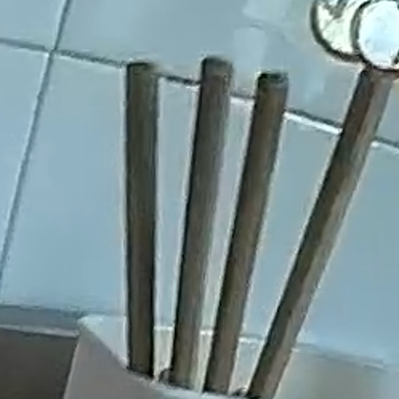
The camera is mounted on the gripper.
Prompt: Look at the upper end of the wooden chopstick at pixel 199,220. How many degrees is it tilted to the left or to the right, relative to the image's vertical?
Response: 7 degrees to the right

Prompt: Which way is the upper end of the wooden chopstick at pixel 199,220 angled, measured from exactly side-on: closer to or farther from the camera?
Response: closer to the camera

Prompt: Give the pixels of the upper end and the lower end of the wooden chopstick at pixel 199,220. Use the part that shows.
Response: 217,56 and 179,385

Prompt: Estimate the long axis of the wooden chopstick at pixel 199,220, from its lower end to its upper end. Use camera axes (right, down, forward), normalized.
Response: x=0.09, y=-0.81, z=-0.58

